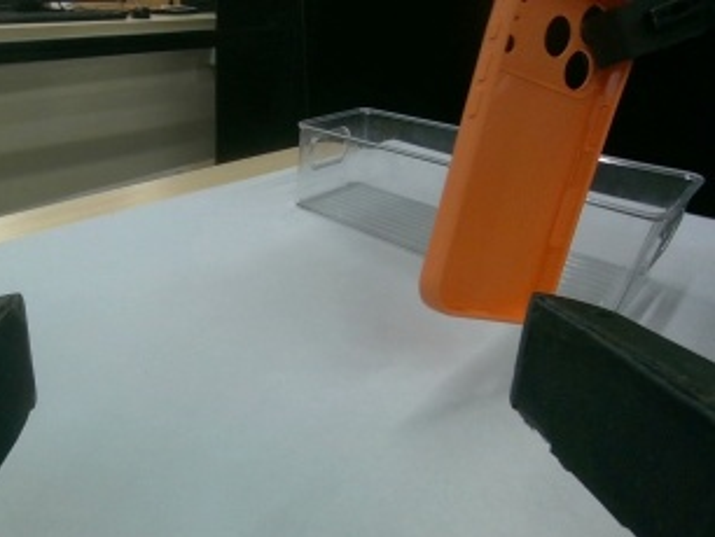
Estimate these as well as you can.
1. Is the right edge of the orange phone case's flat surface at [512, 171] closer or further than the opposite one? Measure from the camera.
Further.
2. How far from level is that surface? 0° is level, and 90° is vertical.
75°.
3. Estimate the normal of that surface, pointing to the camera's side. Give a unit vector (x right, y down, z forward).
(0.48, 0.24, -0.84)
